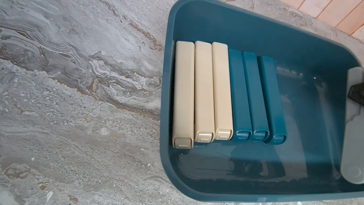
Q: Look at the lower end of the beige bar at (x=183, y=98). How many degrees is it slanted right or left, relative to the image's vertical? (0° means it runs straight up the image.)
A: 1° left.
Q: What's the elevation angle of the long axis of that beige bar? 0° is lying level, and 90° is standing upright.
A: 1°.
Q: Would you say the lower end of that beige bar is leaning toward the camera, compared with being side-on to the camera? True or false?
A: True.
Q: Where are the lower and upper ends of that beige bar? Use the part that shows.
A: (x=182, y=148) and (x=185, y=41)
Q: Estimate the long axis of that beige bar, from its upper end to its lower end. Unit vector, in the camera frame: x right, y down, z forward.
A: [-0.04, 0.90, -0.43]
